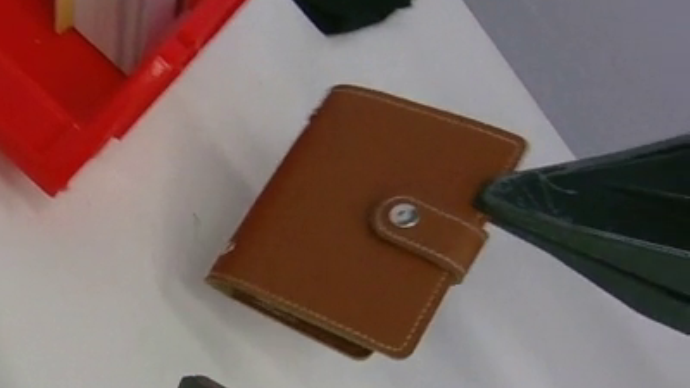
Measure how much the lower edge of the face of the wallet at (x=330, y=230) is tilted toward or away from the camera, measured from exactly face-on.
Toward by 25°

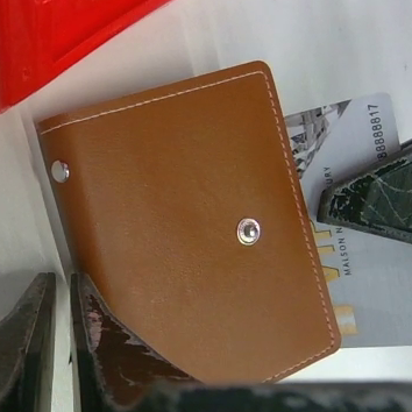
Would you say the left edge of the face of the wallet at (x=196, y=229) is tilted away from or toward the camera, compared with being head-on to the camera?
Toward

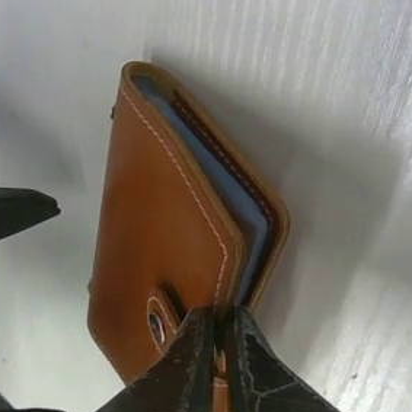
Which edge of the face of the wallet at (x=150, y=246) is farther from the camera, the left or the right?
Left

